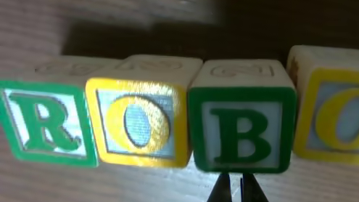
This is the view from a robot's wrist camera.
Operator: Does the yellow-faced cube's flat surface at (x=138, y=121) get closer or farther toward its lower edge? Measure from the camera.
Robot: farther
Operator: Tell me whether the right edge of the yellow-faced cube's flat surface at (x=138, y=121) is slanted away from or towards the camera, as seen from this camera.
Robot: towards
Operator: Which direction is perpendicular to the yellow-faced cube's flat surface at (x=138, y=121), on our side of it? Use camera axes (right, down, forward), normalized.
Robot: x=-0.27, y=0.38, z=-0.89
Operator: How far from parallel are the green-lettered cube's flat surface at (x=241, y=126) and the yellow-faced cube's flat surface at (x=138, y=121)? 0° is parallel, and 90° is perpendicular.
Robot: 1 deg
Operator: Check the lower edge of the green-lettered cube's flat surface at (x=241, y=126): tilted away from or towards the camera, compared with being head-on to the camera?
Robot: away
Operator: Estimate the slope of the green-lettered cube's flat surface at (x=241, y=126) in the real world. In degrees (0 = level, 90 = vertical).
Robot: 2 deg
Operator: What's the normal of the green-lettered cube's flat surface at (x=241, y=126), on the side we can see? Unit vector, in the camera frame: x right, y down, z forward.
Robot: x=-0.25, y=0.36, z=-0.90
